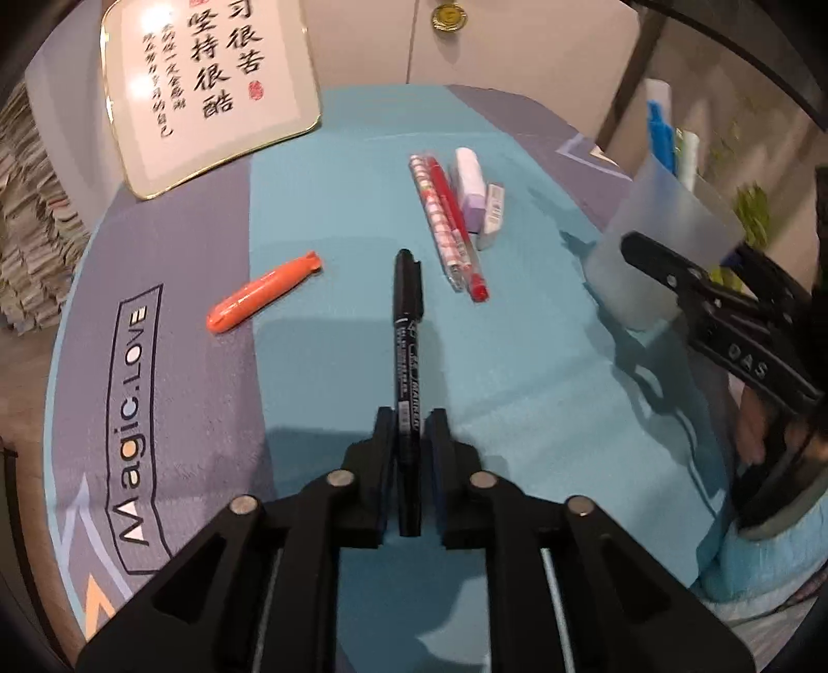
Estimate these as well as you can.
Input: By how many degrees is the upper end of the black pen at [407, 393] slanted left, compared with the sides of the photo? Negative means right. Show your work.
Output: Ends: upper [408, 249]; lower [408, 536]
Result: 0
